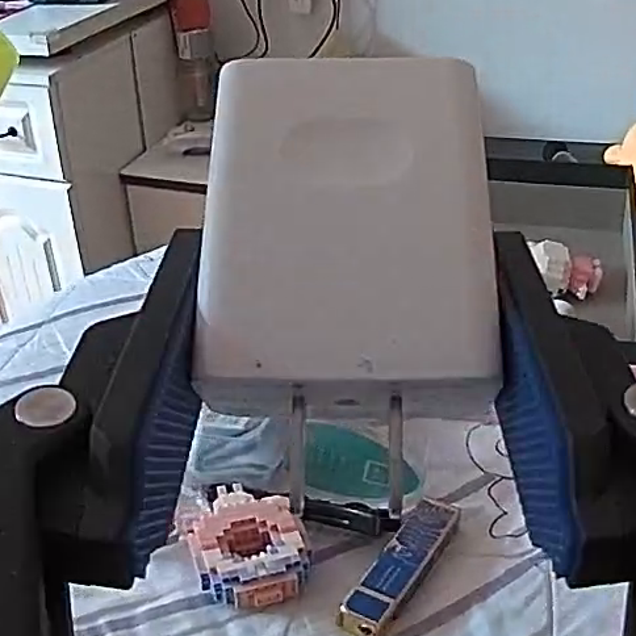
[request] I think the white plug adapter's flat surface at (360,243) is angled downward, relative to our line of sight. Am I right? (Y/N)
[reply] N
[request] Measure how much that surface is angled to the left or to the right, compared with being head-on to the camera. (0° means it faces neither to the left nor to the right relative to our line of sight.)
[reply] 3 deg left
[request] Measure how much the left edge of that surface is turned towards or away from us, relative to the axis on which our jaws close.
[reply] 4 deg away
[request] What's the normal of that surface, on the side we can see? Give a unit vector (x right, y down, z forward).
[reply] x=-0.09, y=-0.30, z=-0.95
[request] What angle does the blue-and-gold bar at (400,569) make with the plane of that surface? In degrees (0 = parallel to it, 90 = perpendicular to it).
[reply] 35 deg
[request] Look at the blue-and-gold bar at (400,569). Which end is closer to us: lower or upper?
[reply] lower
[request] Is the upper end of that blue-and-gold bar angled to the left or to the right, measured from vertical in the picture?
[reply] right
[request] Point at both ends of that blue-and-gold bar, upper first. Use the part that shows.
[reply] (446,503) and (351,634)
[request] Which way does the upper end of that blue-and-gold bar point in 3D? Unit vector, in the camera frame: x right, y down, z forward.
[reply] x=0.53, y=-0.47, z=0.70
